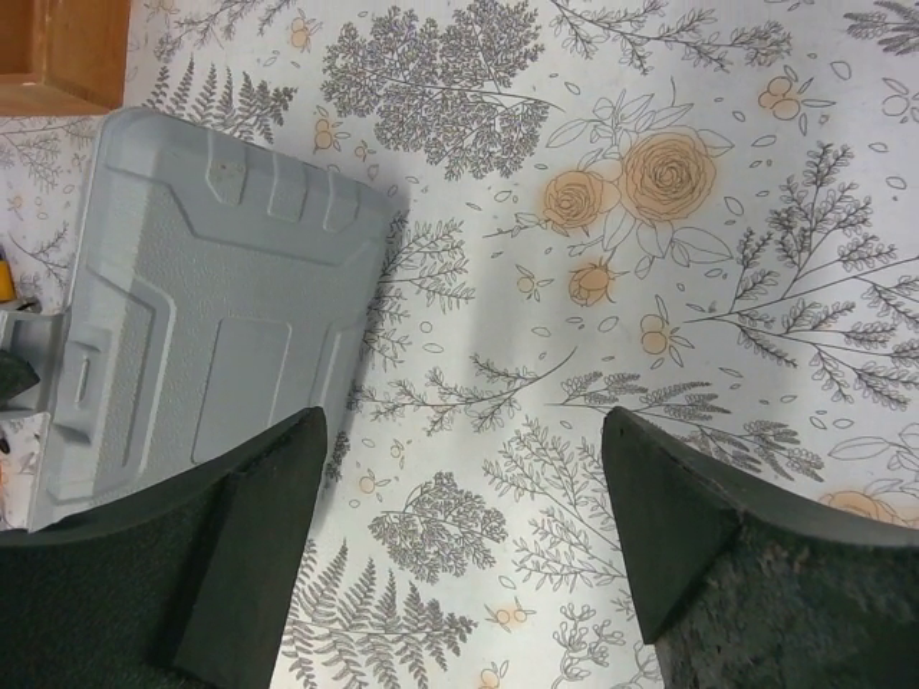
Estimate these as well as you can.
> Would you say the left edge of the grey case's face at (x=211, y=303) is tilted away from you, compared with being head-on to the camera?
No.
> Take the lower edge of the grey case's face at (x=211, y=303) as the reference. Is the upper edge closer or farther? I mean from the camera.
Closer.
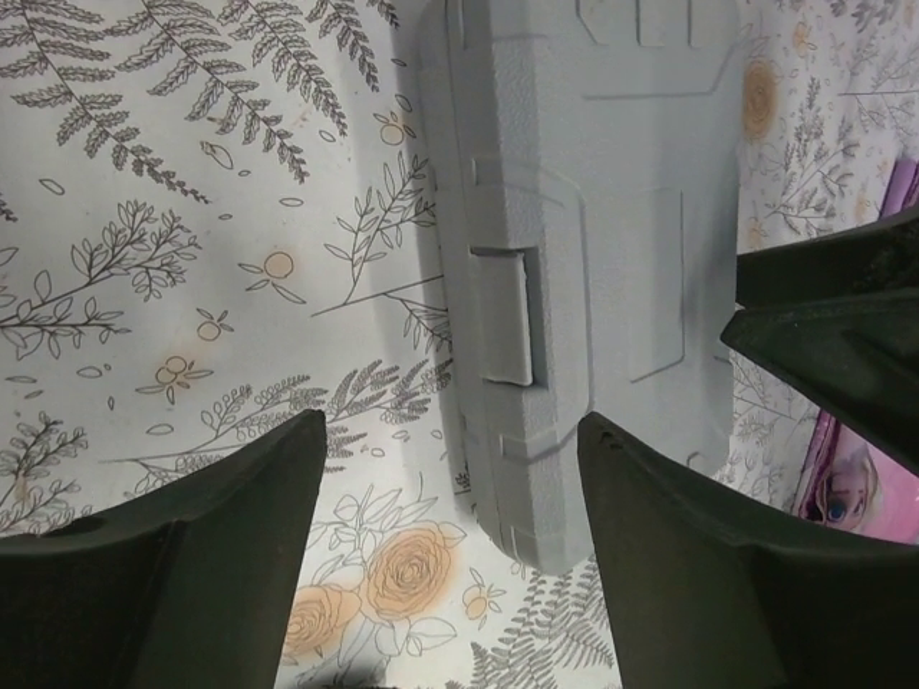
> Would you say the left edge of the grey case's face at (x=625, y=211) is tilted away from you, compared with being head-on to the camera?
No.
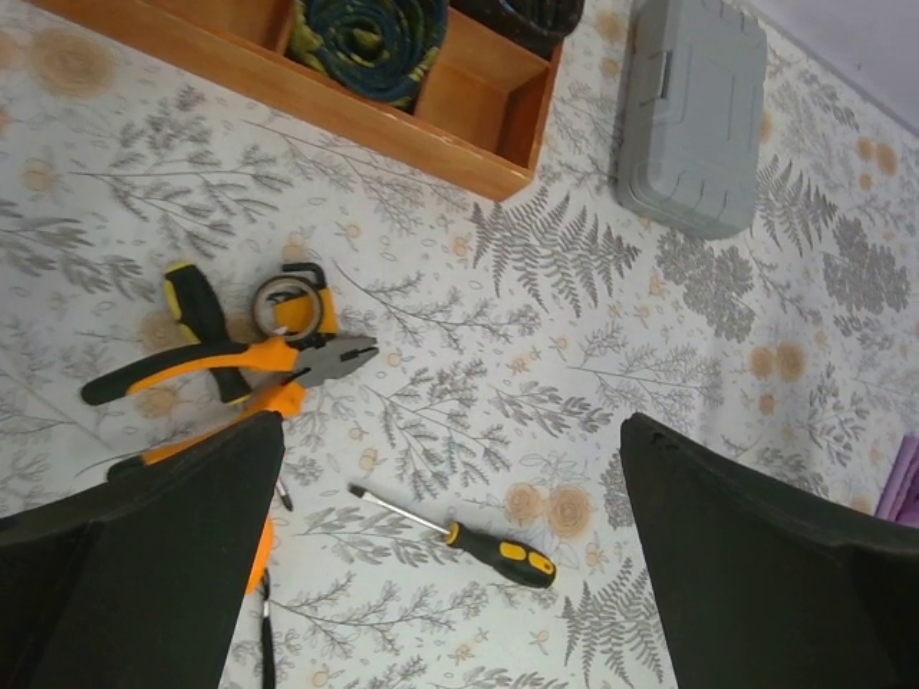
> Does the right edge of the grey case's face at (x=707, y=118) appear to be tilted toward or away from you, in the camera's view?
Away from me.
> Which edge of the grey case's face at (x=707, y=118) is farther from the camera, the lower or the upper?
The upper edge.
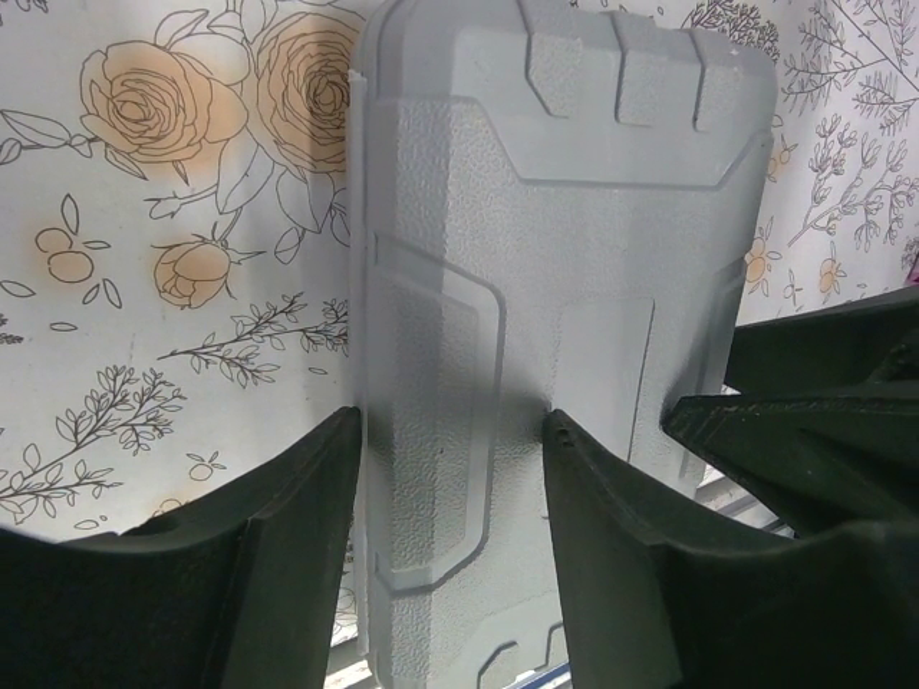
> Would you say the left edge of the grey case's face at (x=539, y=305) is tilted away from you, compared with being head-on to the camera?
No.
